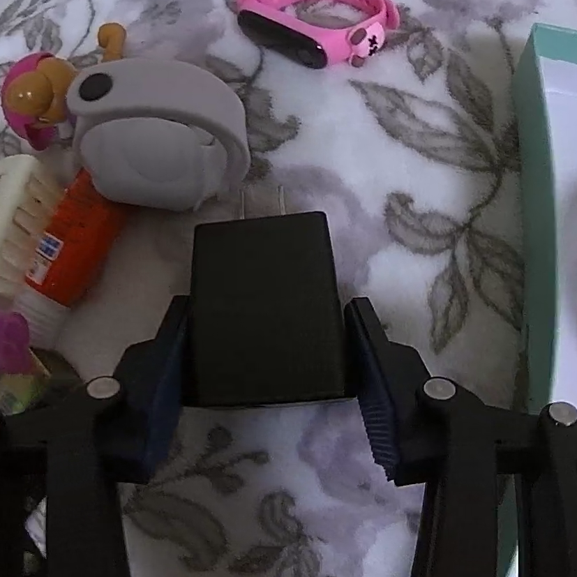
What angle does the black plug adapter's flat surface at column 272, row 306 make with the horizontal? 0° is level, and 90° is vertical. 7°
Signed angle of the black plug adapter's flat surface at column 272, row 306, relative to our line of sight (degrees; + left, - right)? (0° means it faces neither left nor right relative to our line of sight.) 7
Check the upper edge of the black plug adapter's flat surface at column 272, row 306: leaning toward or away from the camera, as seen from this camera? away
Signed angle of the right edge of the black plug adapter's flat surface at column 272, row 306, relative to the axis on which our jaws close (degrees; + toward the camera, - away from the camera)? 8
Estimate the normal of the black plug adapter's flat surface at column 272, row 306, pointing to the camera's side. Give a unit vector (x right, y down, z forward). [-0.09, -0.34, -0.94]
